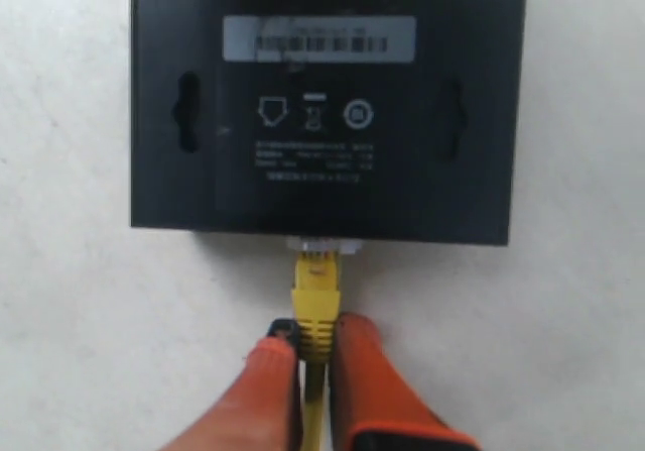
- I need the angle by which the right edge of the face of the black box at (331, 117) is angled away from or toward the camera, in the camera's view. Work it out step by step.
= Normal (right, down, forward): x=-0.09, y=0.11, z=-0.99
Result: 4 degrees toward
